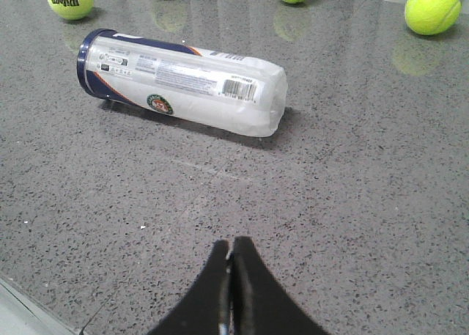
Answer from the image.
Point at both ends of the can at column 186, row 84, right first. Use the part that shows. column 284, row 111 and column 77, row 55
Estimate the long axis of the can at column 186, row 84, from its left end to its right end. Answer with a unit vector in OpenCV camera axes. x=0.91, y=0.30, z=-0.27
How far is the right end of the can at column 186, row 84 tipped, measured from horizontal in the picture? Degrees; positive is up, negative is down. -15
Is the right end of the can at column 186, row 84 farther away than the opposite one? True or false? False.
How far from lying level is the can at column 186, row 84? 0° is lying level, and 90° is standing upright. 3°.
